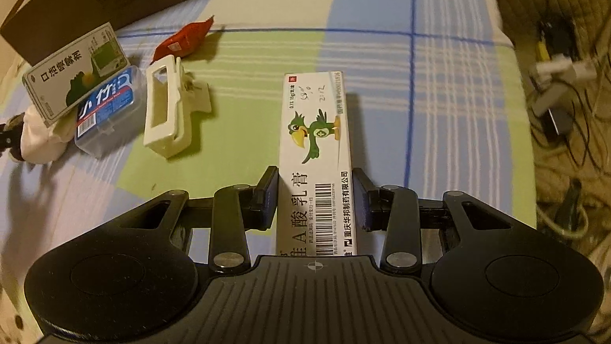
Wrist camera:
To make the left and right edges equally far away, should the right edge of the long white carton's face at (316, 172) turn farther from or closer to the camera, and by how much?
Turn it farther from the camera by 7°.
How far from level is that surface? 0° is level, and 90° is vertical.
3°.
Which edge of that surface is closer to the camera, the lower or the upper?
Lower.
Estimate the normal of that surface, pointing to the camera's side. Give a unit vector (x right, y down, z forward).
(-0.15, -0.33, -0.93)
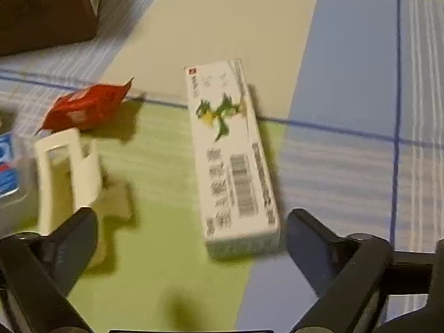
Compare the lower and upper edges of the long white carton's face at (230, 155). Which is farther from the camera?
Upper.
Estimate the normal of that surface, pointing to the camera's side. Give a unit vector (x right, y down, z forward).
(-0.07, -0.54, -0.84)
